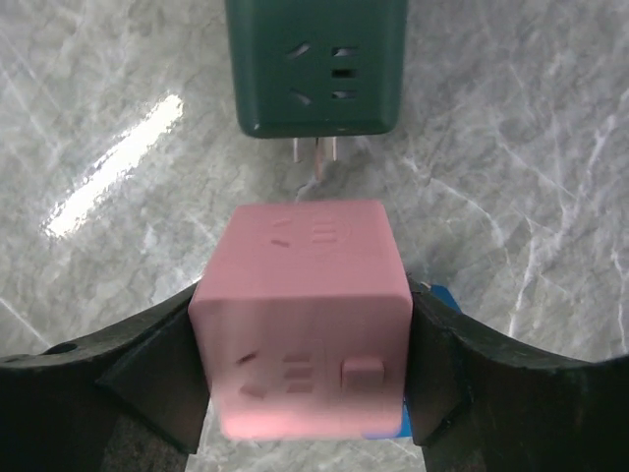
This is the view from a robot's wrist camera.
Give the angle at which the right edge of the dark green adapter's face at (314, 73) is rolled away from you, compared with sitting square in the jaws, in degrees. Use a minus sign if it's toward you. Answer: 3
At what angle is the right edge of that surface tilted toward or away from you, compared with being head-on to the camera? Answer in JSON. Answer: {"direction": "away", "degrees": 2}
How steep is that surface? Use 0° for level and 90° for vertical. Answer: 3 degrees
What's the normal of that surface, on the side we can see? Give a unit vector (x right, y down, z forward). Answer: x=0.03, y=0.46, z=-0.89
